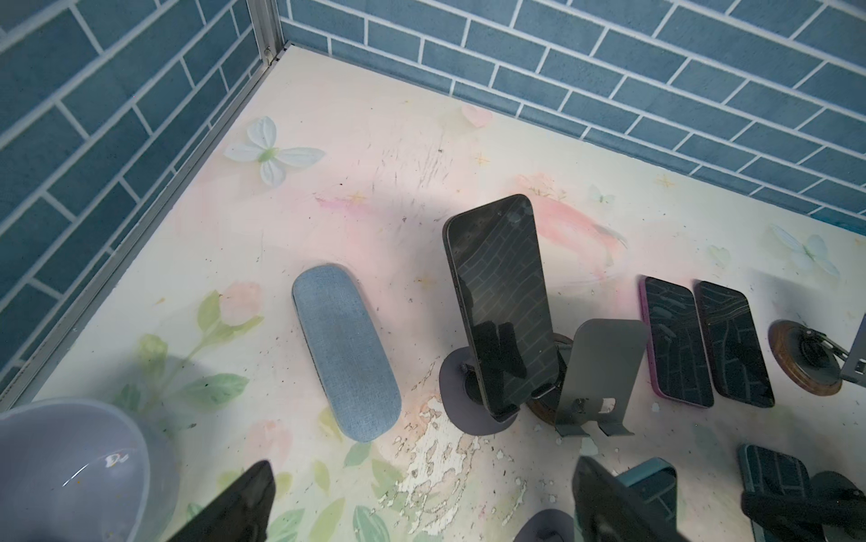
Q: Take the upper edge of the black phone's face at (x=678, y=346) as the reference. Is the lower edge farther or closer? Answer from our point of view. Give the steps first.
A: Normal (right, down, forward): x=0.20, y=-0.48, z=-0.85
Result: Closer.
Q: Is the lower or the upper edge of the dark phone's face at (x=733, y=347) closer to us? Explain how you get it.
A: Normal (right, down, forward): x=0.20, y=-0.49, z=-0.85
Result: The lower edge.
